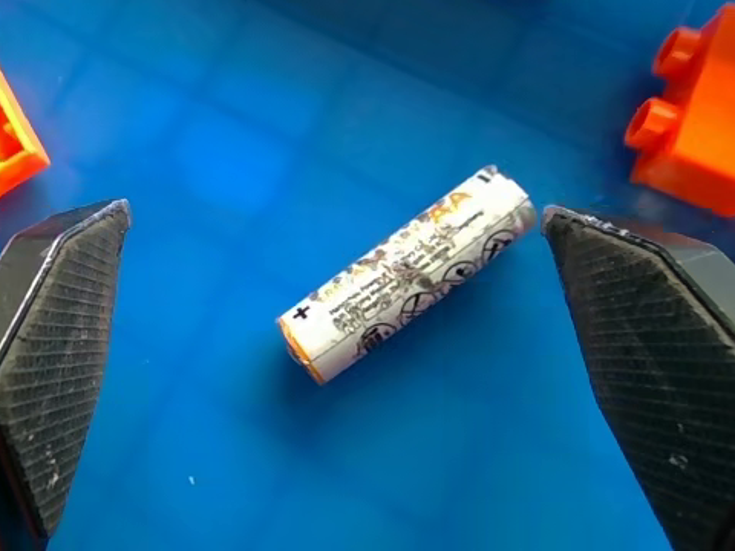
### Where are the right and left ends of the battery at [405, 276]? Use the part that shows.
[520, 187] and [295, 360]

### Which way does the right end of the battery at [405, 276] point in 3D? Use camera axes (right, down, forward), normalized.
(0.78, -0.60, 0.17)

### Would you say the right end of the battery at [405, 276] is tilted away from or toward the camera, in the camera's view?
away

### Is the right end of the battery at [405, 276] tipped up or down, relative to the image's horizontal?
up

